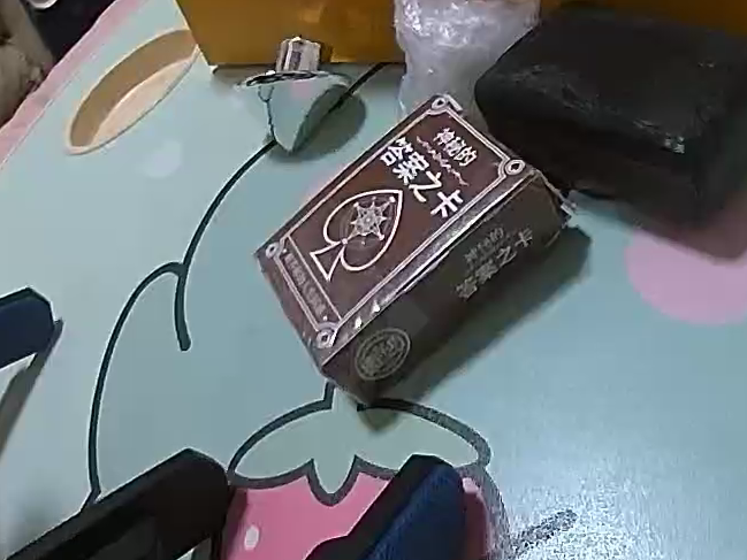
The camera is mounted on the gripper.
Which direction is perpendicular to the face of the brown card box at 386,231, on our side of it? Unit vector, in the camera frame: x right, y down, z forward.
[-0.48, -0.49, -0.73]
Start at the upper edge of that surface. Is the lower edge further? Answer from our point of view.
No.
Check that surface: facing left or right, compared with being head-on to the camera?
Left.
